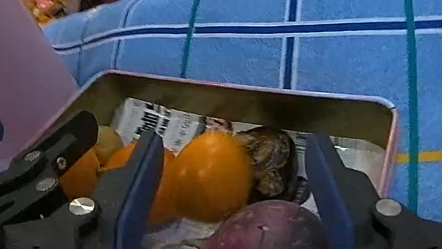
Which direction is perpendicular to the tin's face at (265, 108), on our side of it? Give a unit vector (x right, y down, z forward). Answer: (-0.43, 0.79, -0.43)
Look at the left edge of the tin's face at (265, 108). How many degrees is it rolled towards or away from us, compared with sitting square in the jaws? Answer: 25° away from us
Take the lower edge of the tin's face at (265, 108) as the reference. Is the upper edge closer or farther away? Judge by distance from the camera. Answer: Closer
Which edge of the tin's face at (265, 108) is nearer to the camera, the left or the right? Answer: The right edge
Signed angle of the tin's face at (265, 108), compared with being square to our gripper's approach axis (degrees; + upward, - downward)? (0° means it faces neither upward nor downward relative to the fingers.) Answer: -34
